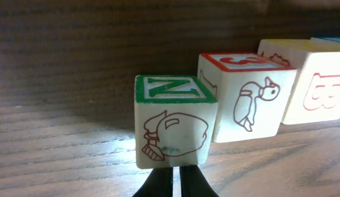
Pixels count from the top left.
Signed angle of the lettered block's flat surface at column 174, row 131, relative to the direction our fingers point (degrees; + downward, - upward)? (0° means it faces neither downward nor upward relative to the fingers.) 0
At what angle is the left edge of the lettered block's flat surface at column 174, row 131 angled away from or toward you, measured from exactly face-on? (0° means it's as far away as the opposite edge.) Toward me by 7 degrees
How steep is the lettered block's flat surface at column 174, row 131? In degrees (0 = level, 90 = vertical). 5 degrees
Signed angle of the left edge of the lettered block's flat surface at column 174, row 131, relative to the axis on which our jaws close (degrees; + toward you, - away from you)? 6
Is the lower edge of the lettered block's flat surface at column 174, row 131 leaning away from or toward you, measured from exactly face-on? Away from me
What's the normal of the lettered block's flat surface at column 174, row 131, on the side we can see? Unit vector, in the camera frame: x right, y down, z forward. (0.08, 0.44, -0.90)
